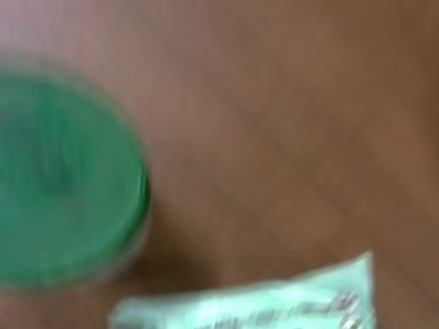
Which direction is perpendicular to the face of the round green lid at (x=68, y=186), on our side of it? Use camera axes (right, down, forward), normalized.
(0.13, -0.26, -0.96)
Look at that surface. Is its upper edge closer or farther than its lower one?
farther
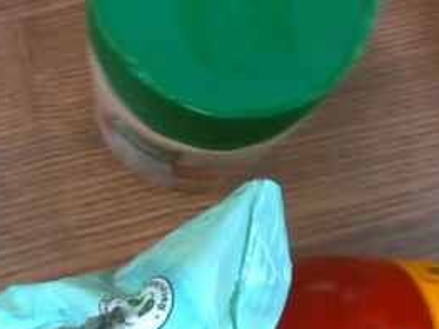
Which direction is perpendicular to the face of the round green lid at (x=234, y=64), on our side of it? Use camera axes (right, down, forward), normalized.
(0.16, -0.20, -0.97)
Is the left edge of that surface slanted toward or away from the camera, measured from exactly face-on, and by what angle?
11° toward
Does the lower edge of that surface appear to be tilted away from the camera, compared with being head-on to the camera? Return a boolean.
false
